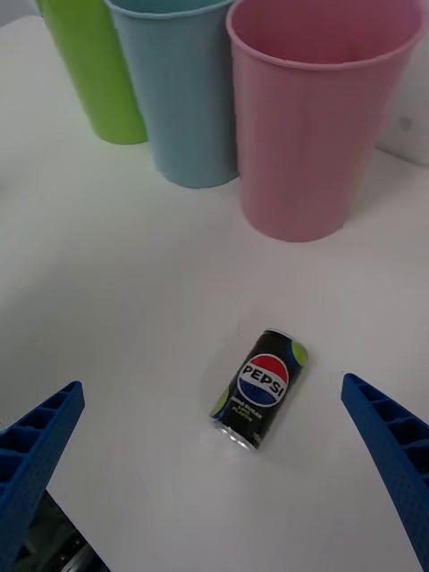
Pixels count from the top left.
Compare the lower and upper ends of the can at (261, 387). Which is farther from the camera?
Upper.
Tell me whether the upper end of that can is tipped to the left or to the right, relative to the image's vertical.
Right.
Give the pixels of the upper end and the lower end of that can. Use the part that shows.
(287, 335) and (233, 440)
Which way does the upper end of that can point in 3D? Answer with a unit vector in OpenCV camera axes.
(0.50, -0.77, 0.40)
